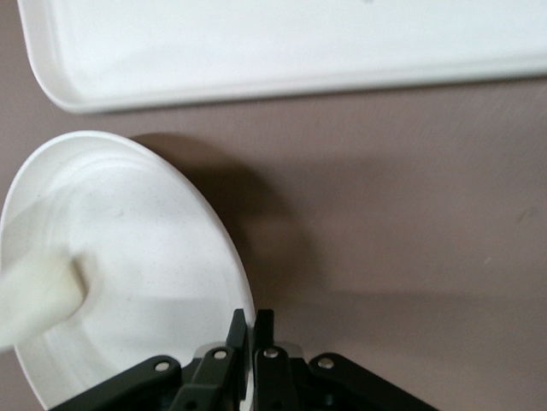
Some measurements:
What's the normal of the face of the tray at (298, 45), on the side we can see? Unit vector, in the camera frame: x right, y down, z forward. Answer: (-0.35, 0.13, -0.93)
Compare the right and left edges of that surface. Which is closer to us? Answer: the right edge
